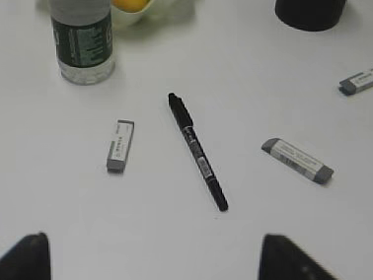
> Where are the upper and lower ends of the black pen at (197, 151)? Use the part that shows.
(171, 93) and (224, 210)
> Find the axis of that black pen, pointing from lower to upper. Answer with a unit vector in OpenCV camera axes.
[-0.33, -0.74, 0.59]
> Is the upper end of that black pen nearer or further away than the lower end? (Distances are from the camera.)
Further away
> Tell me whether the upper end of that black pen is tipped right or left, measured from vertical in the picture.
Left
